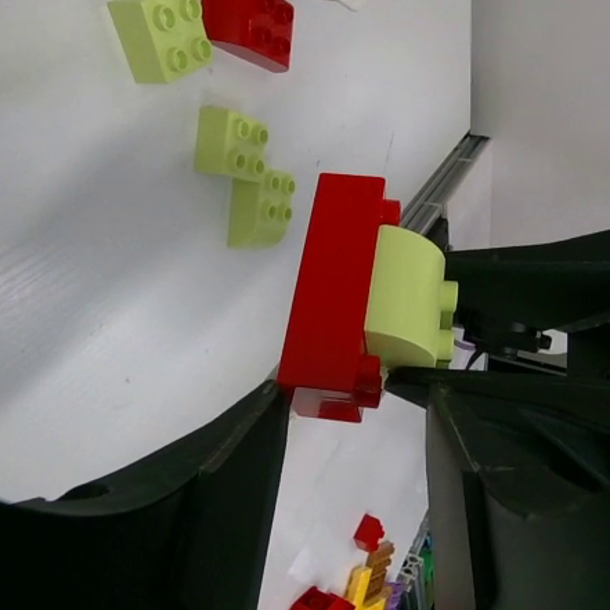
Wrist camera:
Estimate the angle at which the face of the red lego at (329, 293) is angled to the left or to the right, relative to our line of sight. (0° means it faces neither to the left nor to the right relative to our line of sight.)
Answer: to the left by 8°
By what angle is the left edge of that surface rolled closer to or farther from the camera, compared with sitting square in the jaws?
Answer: farther from the camera by 3°
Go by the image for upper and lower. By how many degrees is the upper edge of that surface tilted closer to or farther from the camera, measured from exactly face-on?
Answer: farther from the camera by 27°
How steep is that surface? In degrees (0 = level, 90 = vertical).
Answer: 77°
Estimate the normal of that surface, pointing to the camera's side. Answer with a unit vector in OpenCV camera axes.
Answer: (-0.17, -0.42, -0.89)
